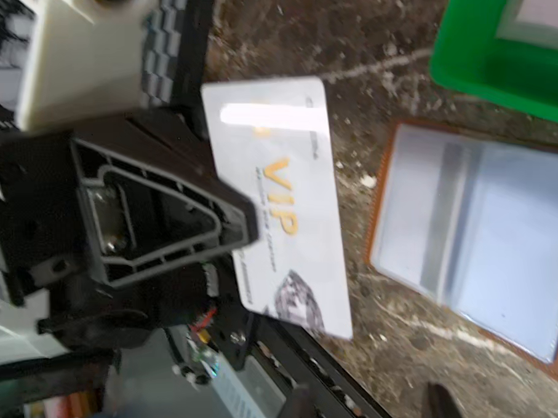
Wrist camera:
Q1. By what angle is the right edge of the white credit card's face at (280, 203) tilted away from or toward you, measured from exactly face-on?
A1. toward by 46°

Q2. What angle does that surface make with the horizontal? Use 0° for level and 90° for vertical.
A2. 24°

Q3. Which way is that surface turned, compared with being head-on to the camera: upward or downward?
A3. down

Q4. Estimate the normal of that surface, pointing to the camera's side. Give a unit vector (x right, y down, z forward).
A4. [-0.68, 0.35, -0.65]

